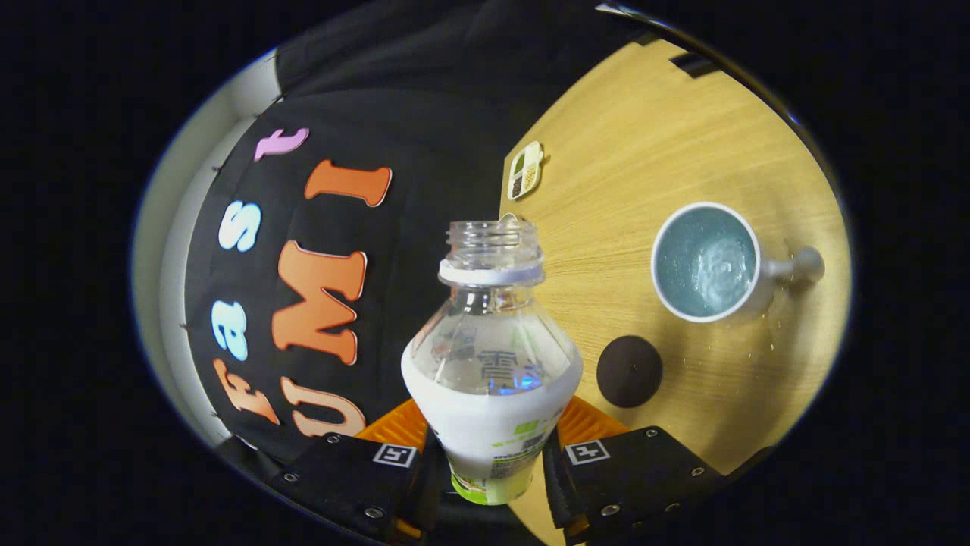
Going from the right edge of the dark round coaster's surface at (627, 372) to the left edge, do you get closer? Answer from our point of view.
No
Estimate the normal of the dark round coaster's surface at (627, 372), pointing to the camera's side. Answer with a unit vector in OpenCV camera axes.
x=-0.93, y=-0.14, z=-0.34
